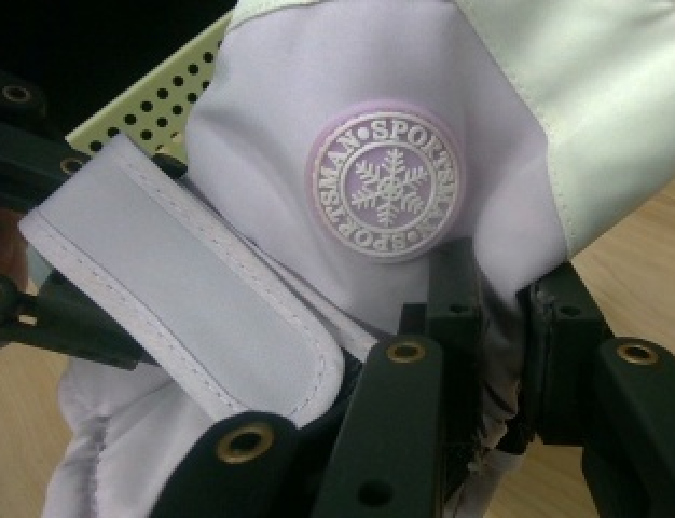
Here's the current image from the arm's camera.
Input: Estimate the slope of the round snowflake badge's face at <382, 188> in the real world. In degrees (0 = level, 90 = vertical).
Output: 57 deg
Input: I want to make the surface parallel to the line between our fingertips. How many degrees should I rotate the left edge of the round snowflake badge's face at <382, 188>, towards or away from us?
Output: turn it away from us by 8 deg
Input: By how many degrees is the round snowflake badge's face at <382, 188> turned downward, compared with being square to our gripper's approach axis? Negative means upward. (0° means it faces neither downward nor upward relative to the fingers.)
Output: 4
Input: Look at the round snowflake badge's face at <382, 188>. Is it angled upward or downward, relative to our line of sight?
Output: down
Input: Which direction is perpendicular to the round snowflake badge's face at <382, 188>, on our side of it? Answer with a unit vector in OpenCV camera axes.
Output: x=-0.08, y=0.38, z=-0.92
